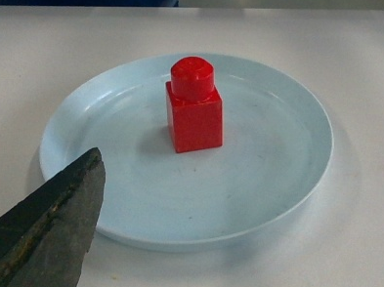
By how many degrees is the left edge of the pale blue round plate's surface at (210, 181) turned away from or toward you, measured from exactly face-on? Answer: 1° away.
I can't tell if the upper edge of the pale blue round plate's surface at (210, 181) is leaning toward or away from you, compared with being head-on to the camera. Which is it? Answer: Away.
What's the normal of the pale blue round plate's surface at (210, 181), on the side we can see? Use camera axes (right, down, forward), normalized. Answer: x=-0.04, y=-0.71, z=-0.70
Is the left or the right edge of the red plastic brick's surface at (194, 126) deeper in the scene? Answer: Right.
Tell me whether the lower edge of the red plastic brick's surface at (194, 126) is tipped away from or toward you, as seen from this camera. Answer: Away.
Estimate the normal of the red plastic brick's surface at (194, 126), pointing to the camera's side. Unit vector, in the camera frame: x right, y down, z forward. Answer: x=0.18, y=0.67, z=-0.72
